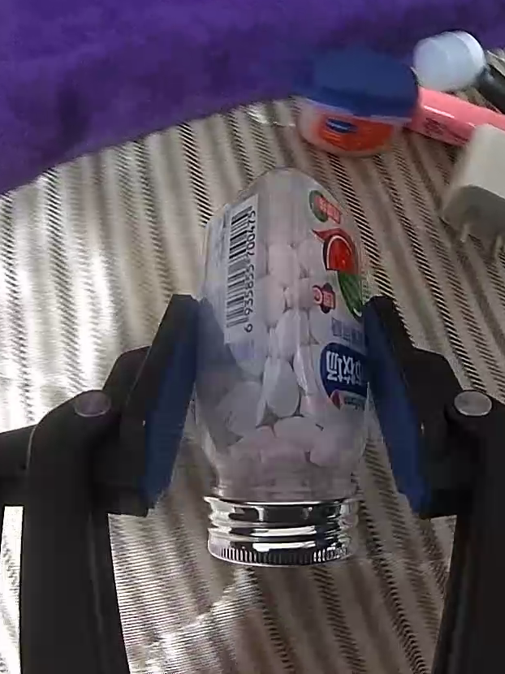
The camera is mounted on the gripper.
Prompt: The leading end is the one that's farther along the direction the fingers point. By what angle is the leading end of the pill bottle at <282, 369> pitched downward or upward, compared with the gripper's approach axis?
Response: 49 deg up

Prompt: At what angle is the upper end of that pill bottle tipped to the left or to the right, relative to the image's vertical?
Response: 2 deg right

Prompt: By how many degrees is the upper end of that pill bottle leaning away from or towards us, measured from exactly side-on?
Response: 4 deg away

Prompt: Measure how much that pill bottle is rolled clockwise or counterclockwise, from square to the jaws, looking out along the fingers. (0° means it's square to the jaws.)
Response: 2 deg CW

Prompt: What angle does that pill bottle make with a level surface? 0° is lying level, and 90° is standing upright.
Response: 7 deg

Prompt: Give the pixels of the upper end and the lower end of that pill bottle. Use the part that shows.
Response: <288, 170> and <275, 565>

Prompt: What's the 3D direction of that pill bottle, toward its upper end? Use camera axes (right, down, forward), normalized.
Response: x=0.05, y=-0.99, z=0.13

